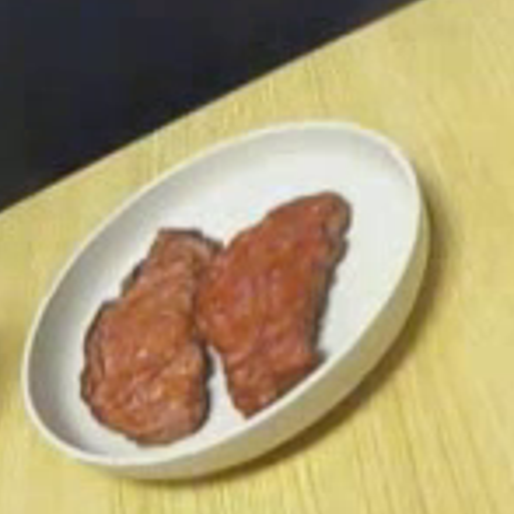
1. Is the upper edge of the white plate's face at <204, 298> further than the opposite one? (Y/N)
Y
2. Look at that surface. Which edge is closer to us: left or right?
Right
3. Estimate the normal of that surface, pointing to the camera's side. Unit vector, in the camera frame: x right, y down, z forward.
x=-0.52, y=-0.64, z=-0.57
